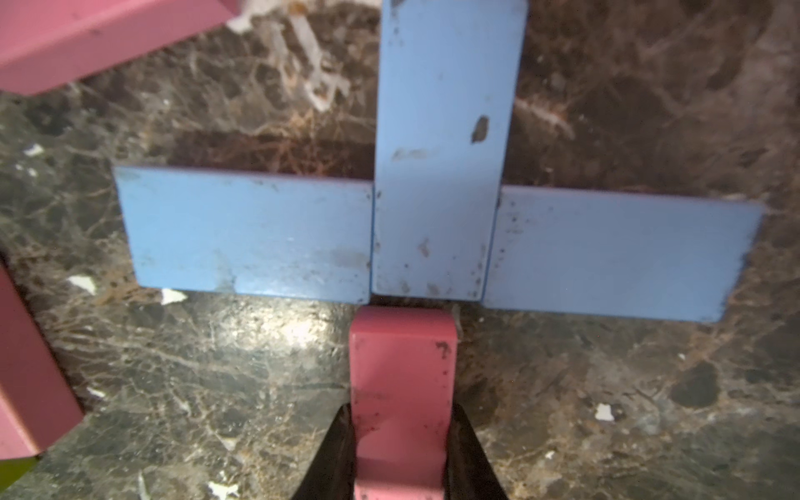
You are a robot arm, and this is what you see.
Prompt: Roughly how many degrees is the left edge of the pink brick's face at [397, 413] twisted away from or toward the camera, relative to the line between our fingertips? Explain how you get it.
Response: Normal (right, down, forward): (-0.02, 0.23, -0.97)
Line between the fingertips: (1.00, 0.01, 0.01)
Result: 2 degrees away from the camera.

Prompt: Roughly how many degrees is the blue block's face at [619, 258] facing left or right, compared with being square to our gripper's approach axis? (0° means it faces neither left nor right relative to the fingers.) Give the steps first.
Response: Normal (right, down, forward): (-0.01, 0.28, -0.96)
Fingers: (0.00, -0.43, 0.90)
Result: 1 degree left.

